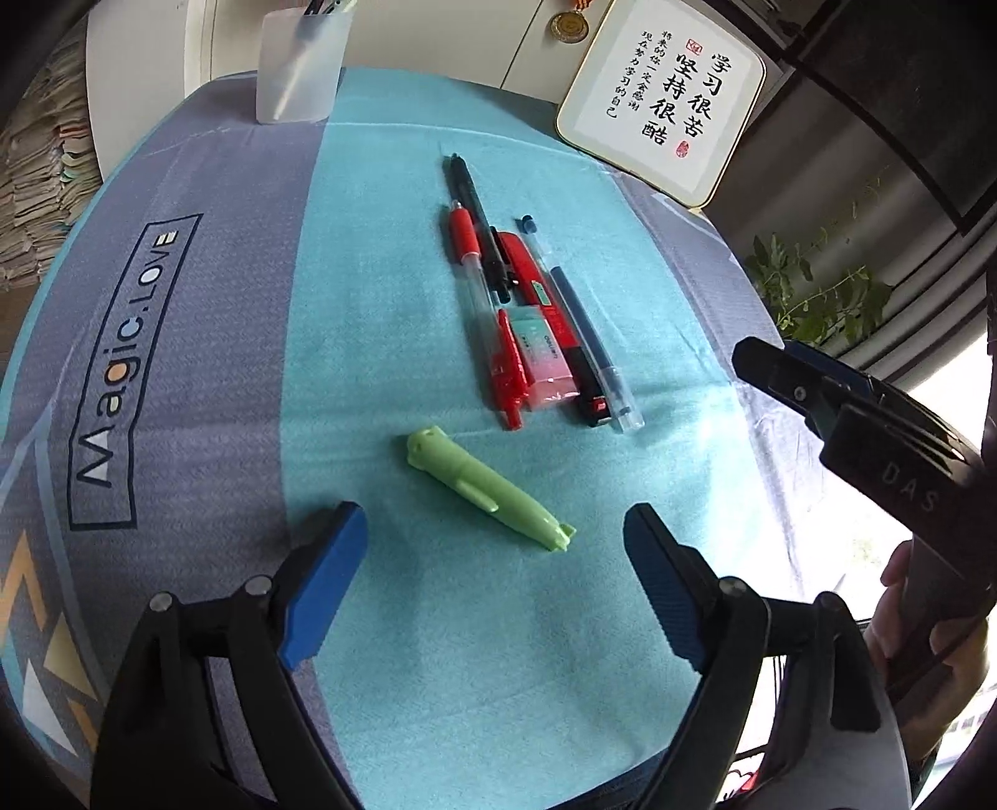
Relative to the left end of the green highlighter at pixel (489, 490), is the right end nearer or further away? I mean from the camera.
Further away.
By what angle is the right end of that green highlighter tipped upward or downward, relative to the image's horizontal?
Down by 34°.
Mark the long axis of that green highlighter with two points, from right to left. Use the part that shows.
(569, 543) and (410, 434)
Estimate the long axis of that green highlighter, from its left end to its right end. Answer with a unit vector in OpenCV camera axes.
[0.81, 0.59, 0.07]
